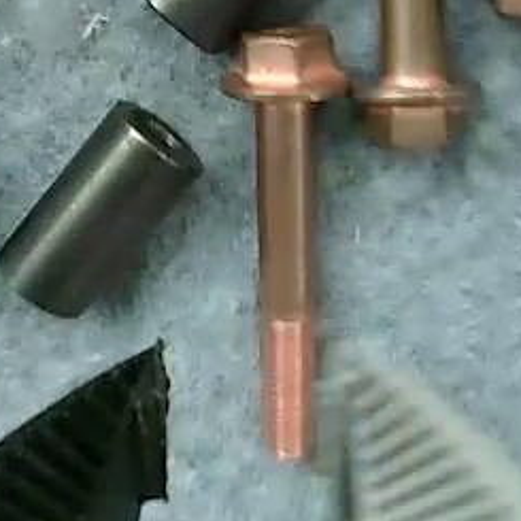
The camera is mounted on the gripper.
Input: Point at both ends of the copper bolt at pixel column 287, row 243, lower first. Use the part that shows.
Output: column 290, row 460 and column 284, row 28
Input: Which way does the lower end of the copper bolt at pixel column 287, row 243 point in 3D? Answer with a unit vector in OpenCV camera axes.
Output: (0.02, 0.92, 0.38)
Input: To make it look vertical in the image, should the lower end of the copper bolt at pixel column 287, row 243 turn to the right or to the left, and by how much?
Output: turn it to the left by 1 degree
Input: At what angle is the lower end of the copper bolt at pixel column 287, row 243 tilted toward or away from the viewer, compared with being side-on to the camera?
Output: away from the viewer by 23 degrees
